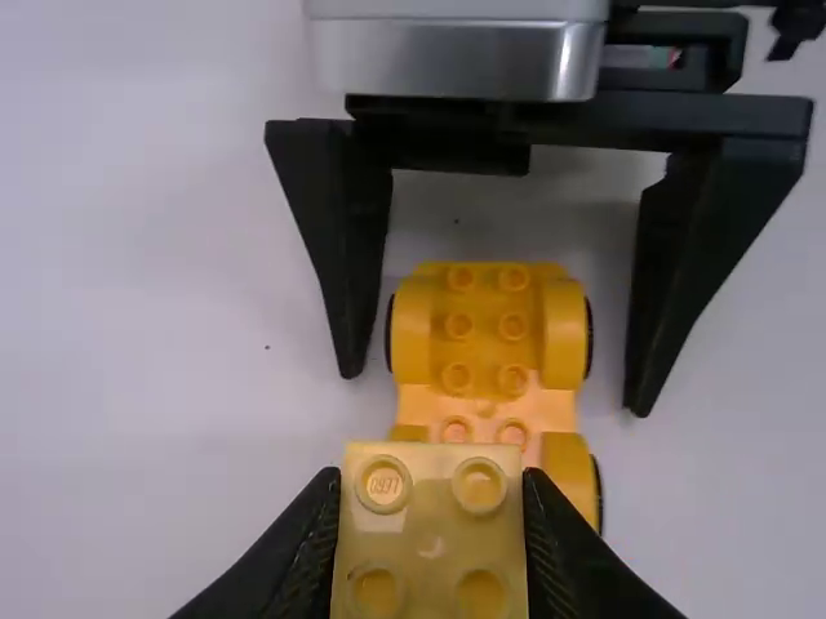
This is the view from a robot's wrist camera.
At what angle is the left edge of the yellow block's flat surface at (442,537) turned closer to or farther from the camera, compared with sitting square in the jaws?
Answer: 0°
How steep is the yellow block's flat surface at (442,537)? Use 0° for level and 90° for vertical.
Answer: 11°
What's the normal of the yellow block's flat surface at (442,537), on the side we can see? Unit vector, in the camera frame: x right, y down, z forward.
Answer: (-0.02, -0.24, -0.97)
